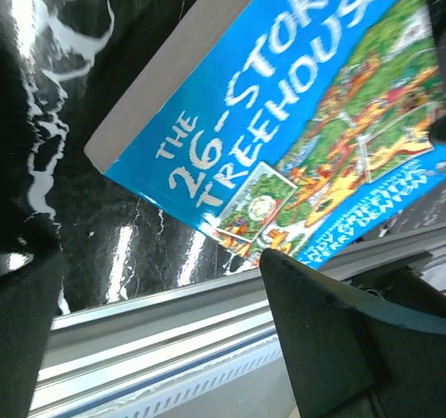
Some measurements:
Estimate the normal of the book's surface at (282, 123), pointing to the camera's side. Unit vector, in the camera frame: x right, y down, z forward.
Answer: [0.53, 0.59, -0.61]
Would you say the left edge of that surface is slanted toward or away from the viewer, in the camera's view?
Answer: toward
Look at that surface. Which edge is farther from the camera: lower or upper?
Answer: lower
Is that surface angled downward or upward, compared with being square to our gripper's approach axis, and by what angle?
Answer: 9 degrees up
